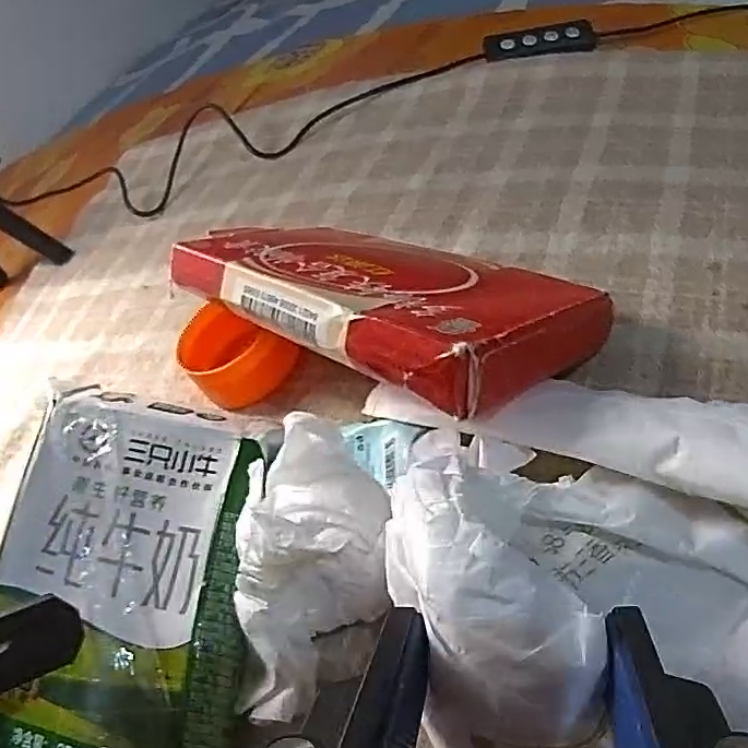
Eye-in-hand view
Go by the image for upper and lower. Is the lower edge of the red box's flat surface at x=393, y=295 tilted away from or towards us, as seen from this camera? towards us
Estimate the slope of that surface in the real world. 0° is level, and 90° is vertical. 31 degrees
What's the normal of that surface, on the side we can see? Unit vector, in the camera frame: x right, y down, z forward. [0.02, -0.89, -0.45]
